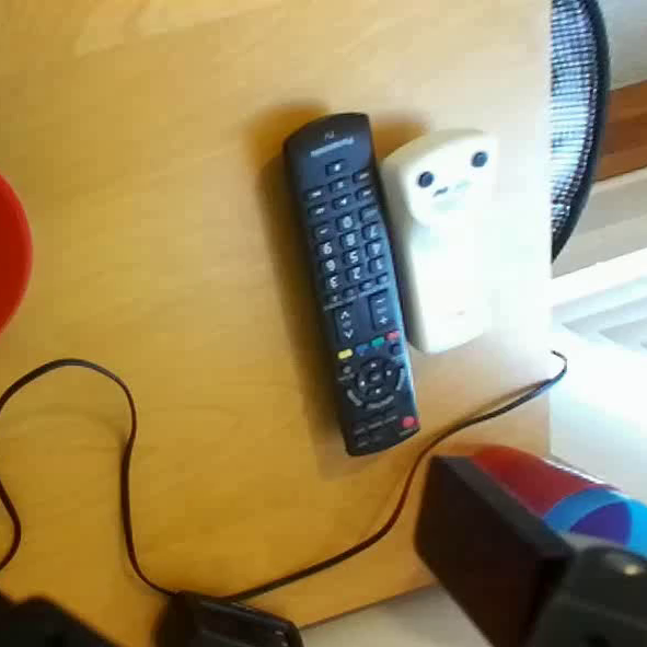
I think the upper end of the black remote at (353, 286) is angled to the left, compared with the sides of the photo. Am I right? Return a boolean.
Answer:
true
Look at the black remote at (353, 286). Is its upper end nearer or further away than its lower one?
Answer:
nearer
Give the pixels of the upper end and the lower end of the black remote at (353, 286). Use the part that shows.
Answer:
(321, 118) and (385, 451)
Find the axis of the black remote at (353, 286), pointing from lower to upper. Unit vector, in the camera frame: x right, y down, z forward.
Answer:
[-0.19, -0.89, -0.41]
